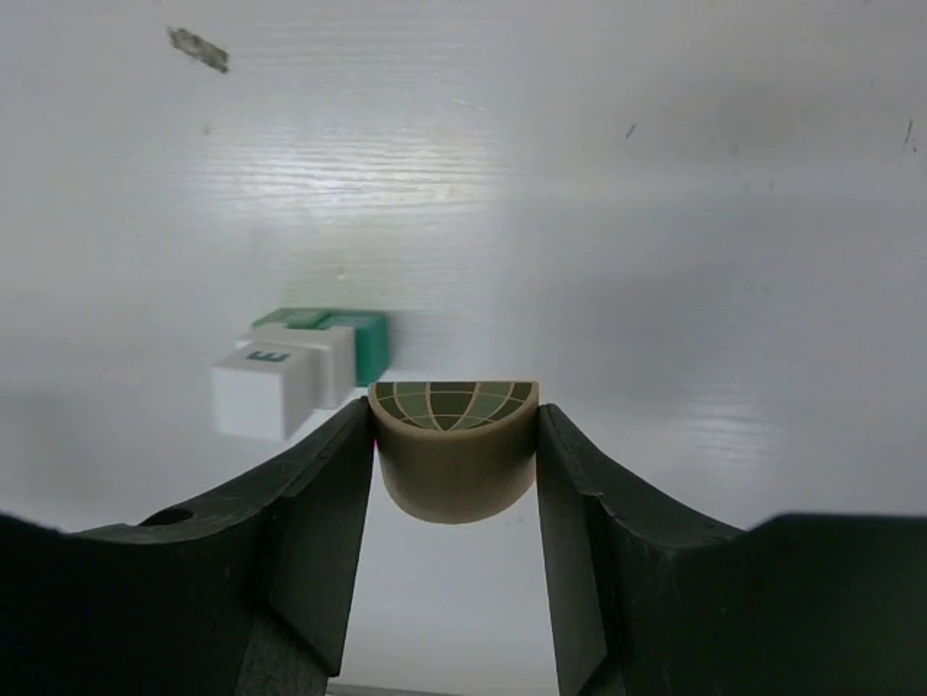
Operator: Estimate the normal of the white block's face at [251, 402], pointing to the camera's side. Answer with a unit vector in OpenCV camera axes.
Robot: (-0.15, 0.26, -0.95)
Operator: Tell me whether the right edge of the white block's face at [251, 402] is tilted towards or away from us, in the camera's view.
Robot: Towards
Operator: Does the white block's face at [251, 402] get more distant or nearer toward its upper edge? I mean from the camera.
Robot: Nearer
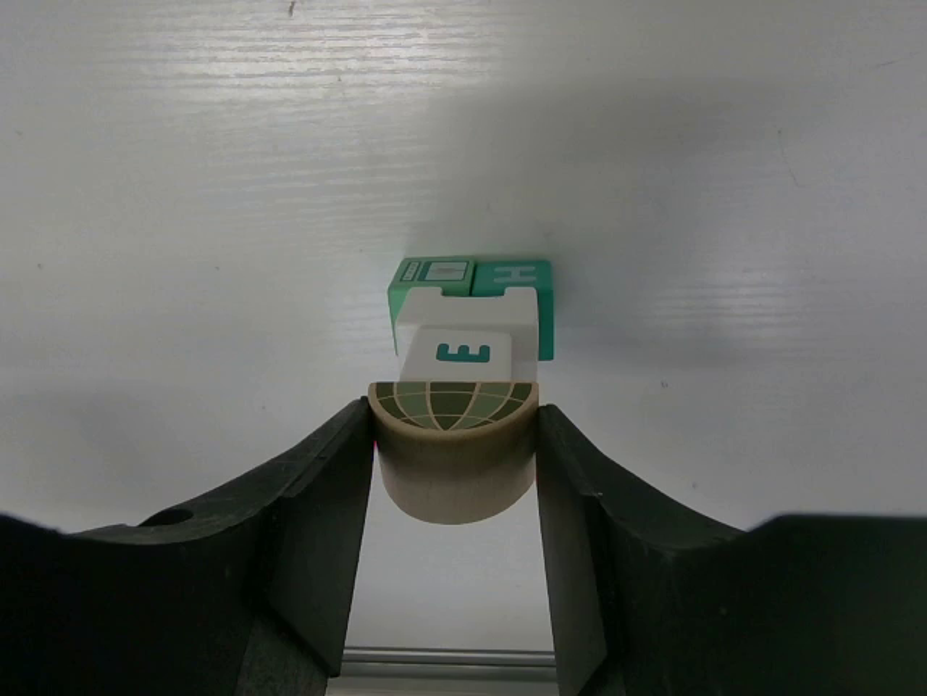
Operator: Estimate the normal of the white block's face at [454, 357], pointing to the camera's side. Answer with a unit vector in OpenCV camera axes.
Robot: (-0.02, -0.86, -0.51)
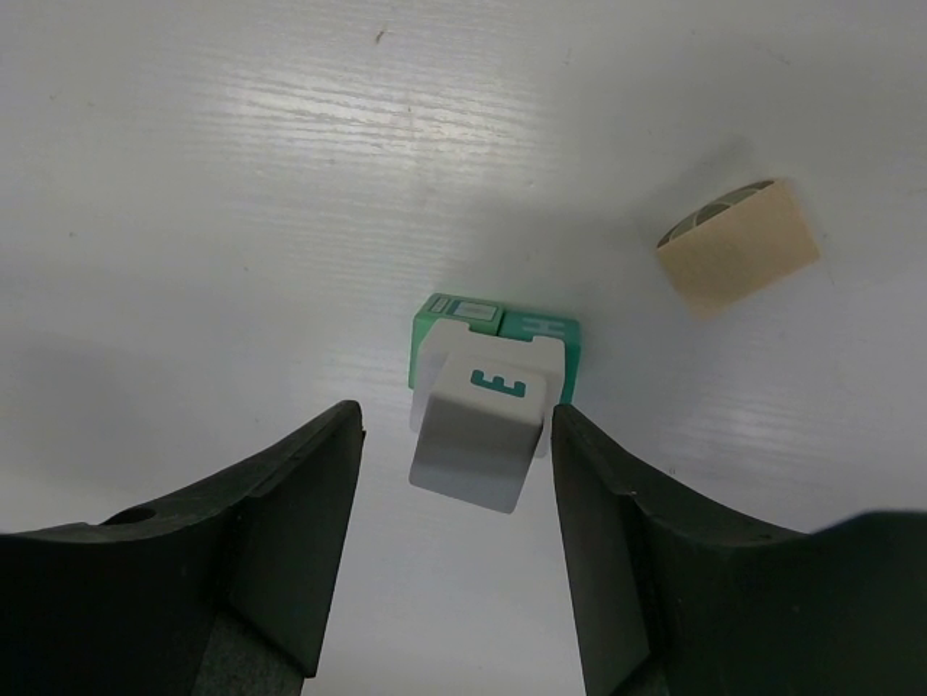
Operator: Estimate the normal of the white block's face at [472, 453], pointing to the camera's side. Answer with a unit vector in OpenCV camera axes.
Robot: (-0.16, 0.08, -0.98)
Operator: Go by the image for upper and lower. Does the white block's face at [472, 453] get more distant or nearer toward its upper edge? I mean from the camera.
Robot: Nearer
